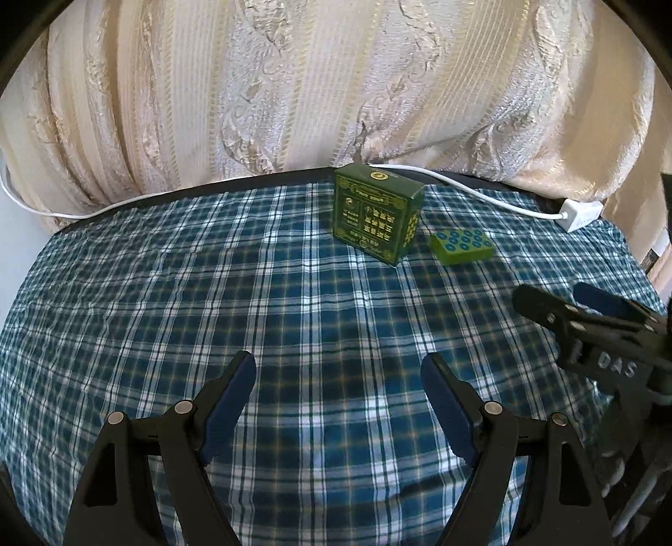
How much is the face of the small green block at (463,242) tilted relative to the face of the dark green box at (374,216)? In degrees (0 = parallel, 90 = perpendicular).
86 deg

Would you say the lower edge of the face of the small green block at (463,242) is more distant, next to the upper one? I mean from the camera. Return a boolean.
False

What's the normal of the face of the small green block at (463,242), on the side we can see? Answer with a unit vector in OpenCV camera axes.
(0.00, -0.67, -0.74)

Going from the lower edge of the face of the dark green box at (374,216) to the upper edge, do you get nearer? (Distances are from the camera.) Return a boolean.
True

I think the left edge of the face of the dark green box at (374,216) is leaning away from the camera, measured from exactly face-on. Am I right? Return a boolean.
True

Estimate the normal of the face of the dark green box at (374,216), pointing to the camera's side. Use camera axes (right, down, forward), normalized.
(-0.60, 0.55, -0.58)

